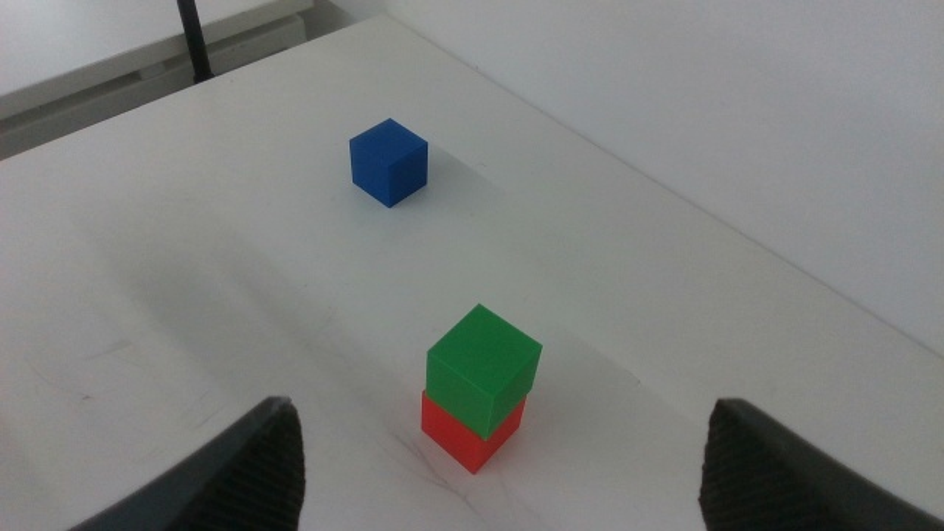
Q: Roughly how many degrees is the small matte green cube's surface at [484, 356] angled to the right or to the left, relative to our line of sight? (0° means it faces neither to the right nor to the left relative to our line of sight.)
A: 5 degrees right.
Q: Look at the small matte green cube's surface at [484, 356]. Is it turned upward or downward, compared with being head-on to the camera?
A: Up.
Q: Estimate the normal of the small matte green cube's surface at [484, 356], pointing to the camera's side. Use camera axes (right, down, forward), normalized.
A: x=0.05, y=-0.64, z=-0.77
